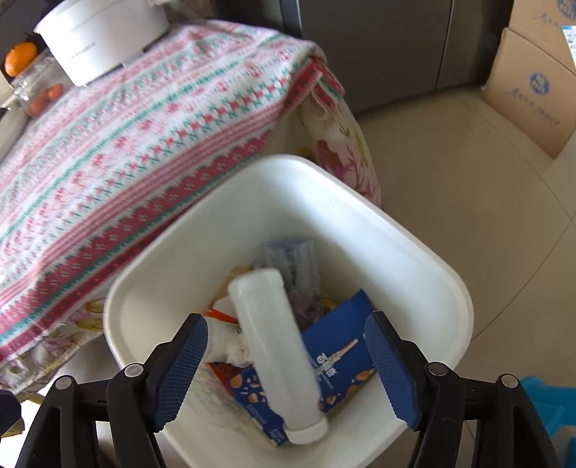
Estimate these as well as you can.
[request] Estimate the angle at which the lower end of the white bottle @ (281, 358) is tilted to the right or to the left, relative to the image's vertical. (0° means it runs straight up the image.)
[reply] right by 21 degrees
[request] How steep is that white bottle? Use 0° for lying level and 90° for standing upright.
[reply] 16 degrees
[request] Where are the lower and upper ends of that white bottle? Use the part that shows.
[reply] (315, 441) and (250, 271)
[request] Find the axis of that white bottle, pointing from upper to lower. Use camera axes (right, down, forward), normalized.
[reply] [0.33, 0.93, -0.19]
